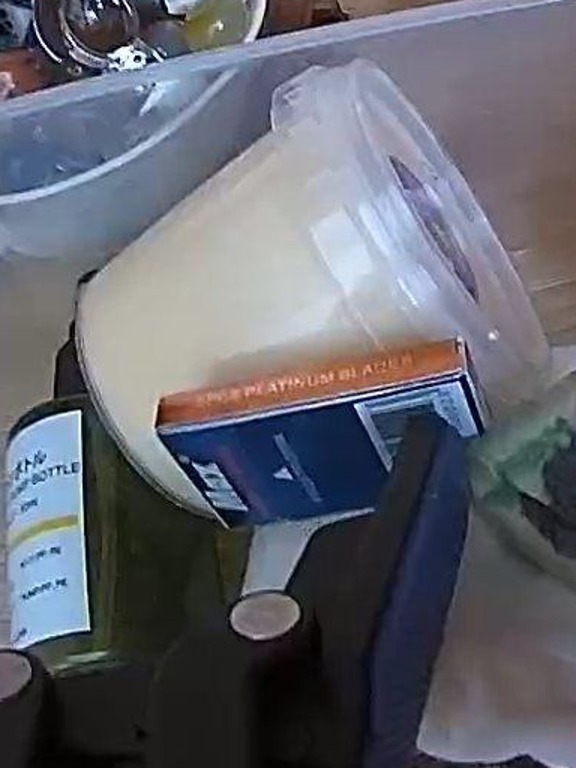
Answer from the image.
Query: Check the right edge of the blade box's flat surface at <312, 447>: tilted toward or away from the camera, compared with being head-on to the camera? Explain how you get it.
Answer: Normal (right, down, forward): x=-0.15, y=0.59, z=-0.79
Result: toward
